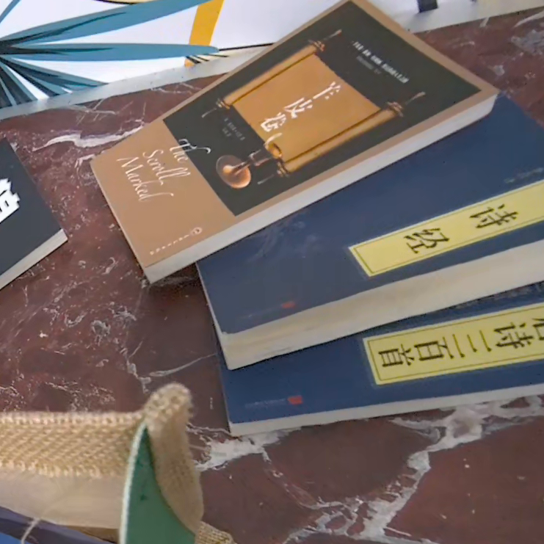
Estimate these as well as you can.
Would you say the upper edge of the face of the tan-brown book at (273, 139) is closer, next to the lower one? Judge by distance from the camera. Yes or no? no
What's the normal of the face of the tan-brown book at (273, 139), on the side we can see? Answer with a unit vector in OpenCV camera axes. (-0.06, -0.65, -0.75)
